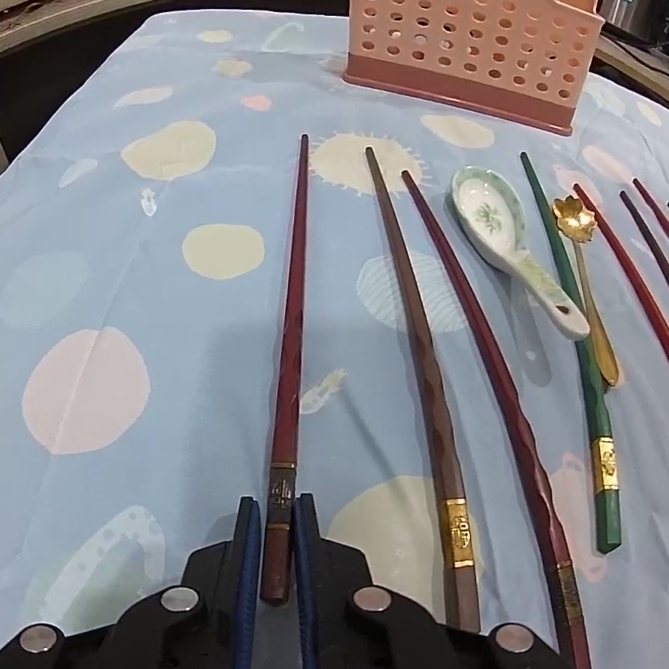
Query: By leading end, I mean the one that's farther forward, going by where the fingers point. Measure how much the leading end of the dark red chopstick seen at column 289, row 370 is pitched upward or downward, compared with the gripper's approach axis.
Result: 42° up
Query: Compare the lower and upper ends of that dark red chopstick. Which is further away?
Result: upper
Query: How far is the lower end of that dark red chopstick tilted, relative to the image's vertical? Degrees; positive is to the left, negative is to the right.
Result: 4
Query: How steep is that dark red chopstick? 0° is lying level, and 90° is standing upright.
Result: 1°
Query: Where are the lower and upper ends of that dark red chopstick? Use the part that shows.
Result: column 273, row 605 and column 304, row 134
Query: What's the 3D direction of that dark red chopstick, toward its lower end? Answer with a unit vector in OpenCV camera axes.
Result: (0.00, 0.77, -0.64)
